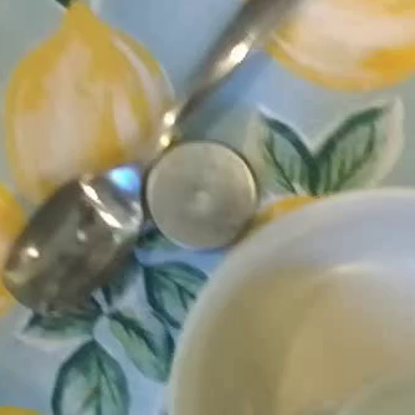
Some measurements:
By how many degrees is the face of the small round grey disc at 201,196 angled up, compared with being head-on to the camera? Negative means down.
-1

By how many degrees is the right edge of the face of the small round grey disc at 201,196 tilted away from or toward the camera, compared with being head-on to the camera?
toward the camera by 1 degree

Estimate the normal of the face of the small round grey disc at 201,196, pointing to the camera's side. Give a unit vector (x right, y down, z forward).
x=-0.01, y=0.04, z=-1.00

